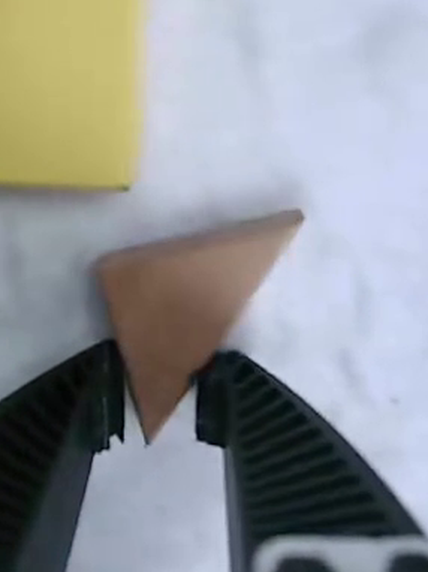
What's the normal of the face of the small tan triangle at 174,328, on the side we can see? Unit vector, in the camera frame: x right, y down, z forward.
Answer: (0.10, 0.48, -0.87)
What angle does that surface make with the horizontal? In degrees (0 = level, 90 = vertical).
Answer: 7°
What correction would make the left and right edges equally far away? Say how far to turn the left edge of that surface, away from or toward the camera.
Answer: turn it 3° away from the camera
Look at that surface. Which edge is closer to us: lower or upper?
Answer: upper
